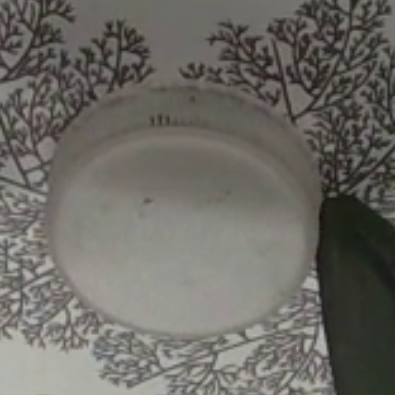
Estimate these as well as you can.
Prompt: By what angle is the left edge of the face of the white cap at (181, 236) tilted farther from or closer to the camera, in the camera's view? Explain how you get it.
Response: Normal (right, down, forward): (-0.02, 0.58, -0.82)
Result: farther by 2 deg

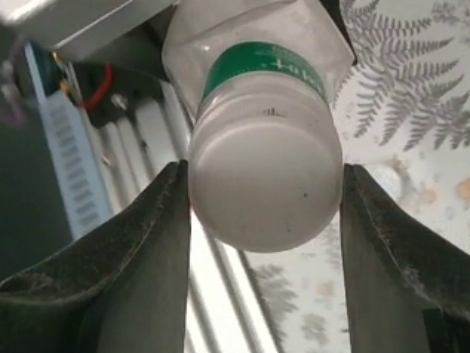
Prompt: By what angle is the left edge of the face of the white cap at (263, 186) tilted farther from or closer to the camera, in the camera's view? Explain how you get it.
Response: Normal (right, down, forward): (-0.05, 0.48, -0.88)
Result: 0 deg

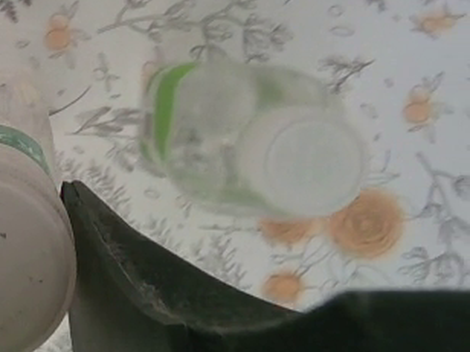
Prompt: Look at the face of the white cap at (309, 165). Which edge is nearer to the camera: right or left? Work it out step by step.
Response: Normal (right, down, forward): (0.17, 0.26, -0.95)
Result: left

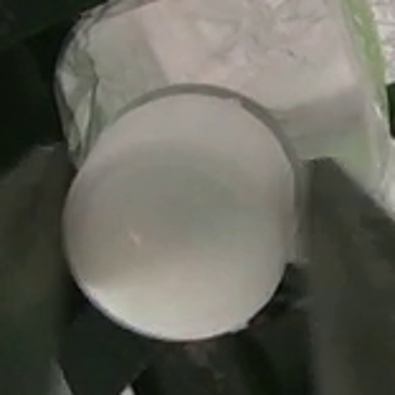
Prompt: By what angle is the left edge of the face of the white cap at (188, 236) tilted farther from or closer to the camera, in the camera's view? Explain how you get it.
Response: Normal (right, down, forward): (0.04, 0.26, -0.97)
Result: closer by 2 deg

